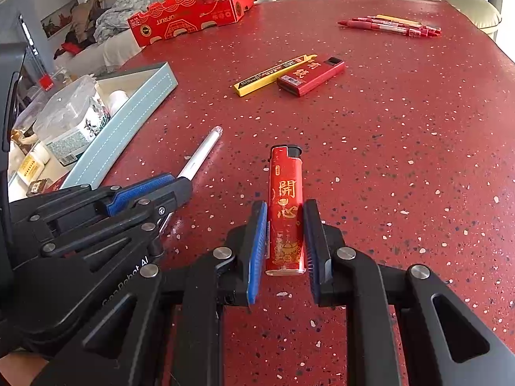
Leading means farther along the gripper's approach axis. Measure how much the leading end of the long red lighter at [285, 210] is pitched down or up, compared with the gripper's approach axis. Up by 35°
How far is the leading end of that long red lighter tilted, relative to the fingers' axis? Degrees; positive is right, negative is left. 0
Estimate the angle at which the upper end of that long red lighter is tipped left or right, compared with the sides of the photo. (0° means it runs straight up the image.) 0°
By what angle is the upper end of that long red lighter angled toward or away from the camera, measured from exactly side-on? Away by 27°
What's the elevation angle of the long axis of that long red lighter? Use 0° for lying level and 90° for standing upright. 3°
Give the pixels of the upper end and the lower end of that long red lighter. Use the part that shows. [285, 145] and [285, 275]
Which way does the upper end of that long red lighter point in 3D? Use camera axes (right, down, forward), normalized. (0.07, -0.87, 0.48)
